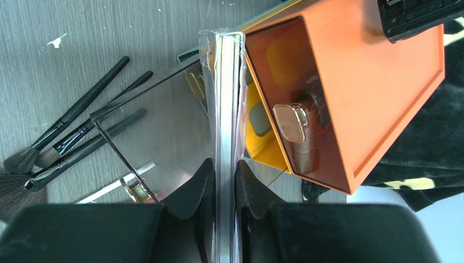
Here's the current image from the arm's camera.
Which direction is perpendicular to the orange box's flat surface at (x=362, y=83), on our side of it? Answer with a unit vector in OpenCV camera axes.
(0.57, 0.12, -0.81)

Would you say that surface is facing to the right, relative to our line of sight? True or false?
True.

